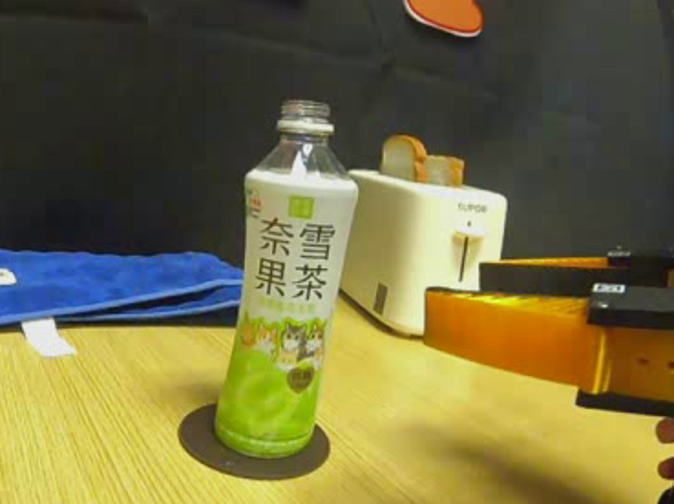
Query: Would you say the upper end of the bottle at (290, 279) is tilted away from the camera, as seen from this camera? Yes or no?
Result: No
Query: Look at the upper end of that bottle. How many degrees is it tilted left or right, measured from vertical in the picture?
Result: 8° right
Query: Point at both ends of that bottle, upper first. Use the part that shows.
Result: (303, 100) and (255, 456)
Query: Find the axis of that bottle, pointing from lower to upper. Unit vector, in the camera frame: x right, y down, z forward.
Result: [0.13, -0.97, -0.20]
